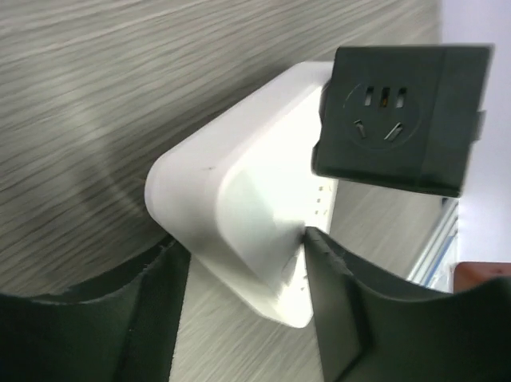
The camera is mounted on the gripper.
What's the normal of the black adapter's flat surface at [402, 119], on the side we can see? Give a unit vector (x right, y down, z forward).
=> (-0.47, -0.03, -0.88)
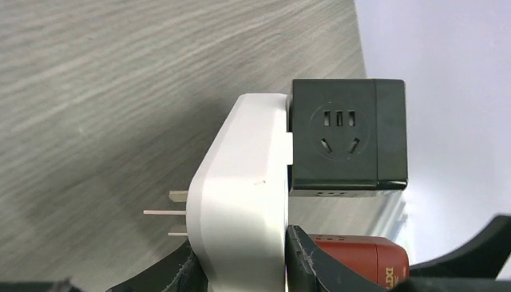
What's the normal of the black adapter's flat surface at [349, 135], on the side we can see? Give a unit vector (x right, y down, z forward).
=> (-0.11, -0.24, -0.96)
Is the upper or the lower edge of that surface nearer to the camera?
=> the lower edge
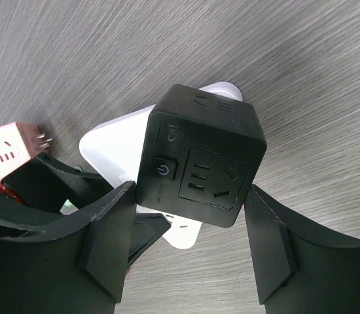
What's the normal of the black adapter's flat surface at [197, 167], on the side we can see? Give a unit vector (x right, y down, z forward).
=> (-0.16, 0.44, -0.88)
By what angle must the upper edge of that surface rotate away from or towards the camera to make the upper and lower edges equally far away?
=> turn it 29 deg away from the camera
